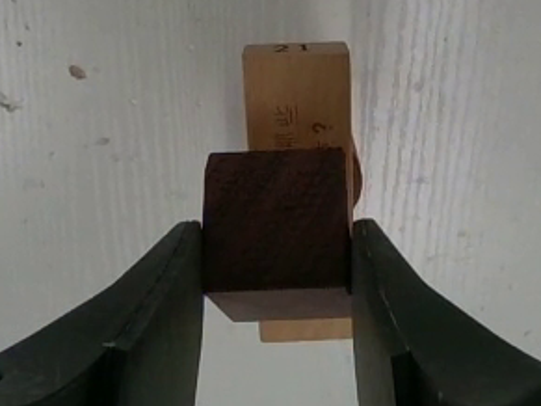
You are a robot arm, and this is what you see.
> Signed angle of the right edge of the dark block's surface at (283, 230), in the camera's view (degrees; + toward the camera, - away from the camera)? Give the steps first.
Normal (right, down, forward): (-0.09, -0.23, -0.97)
Result: 5
